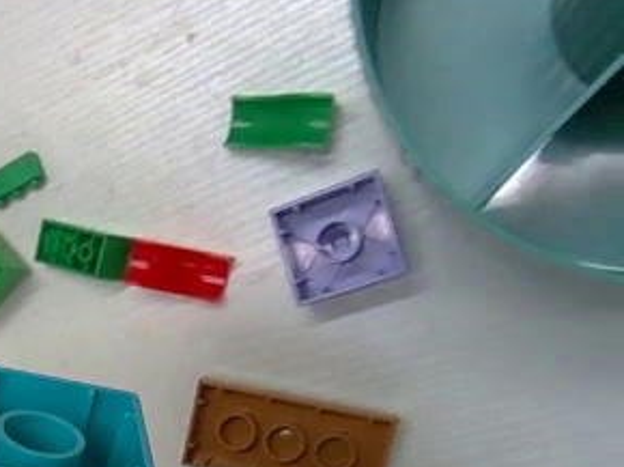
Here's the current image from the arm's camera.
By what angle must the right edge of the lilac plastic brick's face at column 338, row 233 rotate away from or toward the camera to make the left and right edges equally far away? turn it away from the camera by 6°
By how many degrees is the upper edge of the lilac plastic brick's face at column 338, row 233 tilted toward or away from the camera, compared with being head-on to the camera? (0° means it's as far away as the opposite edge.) toward the camera by 10°
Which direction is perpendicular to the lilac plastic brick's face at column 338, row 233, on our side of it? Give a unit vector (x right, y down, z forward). x=-0.12, y=0.17, z=-0.98
